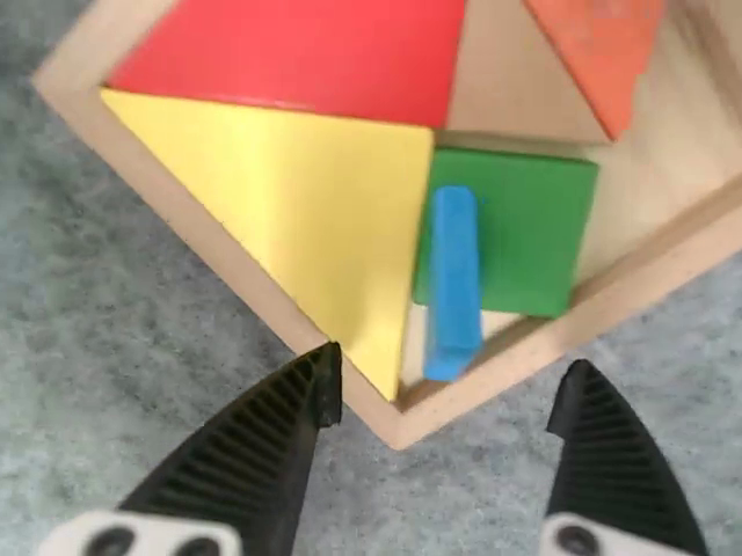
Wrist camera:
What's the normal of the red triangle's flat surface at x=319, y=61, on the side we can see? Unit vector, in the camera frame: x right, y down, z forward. [-0.06, 0.42, -0.91]
